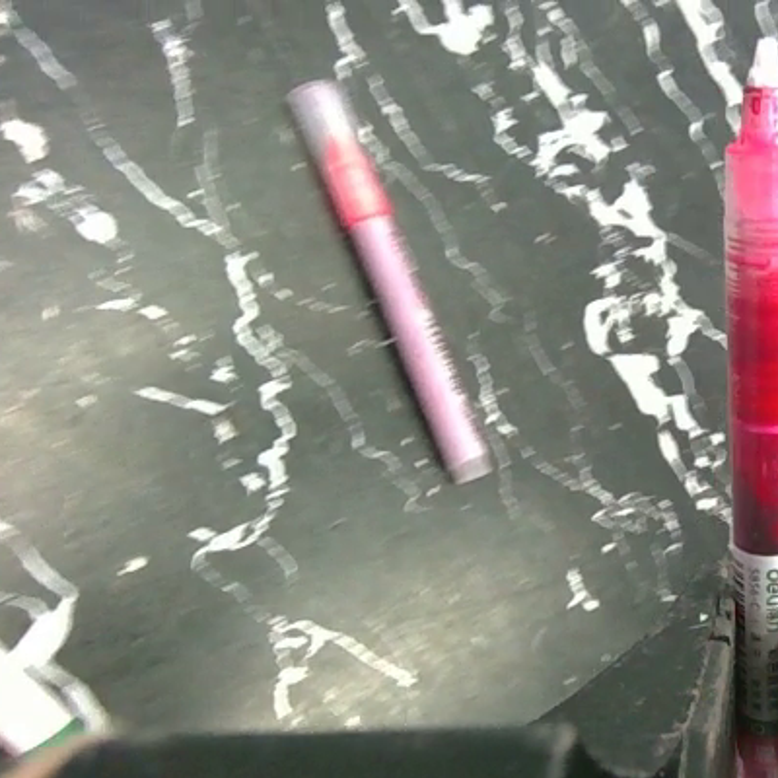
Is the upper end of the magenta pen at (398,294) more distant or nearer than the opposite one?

More distant

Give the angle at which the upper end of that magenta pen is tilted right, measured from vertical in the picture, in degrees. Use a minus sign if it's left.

-23

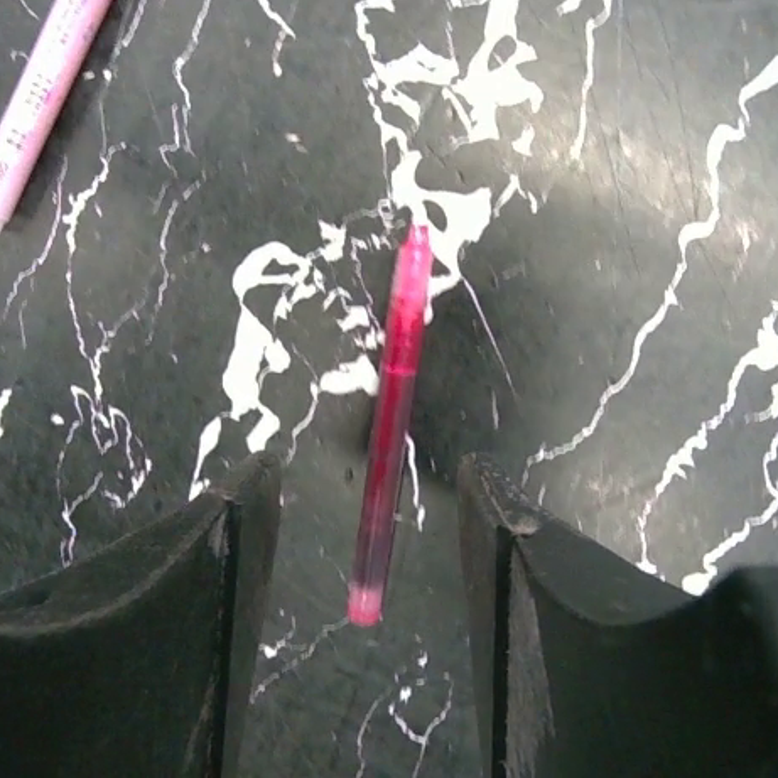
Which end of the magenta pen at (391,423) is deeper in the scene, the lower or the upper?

The lower end

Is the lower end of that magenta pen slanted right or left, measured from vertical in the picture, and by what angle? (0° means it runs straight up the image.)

8° left

